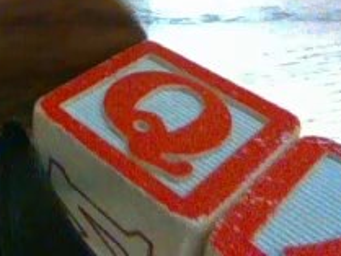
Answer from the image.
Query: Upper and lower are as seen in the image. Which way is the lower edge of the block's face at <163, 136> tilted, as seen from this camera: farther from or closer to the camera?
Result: Closer.
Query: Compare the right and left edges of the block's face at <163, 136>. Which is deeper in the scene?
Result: Right.
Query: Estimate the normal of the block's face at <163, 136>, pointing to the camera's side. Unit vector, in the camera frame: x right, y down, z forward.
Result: x=0.13, y=-0.70, z=-0.70
